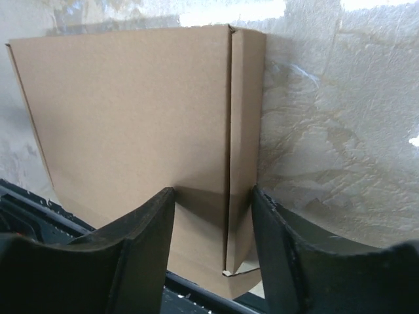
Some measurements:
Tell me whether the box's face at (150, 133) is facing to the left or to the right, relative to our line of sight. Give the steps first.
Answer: Normal (right, down, forward): [-0.56, 0.32, -0.76]
Result: left
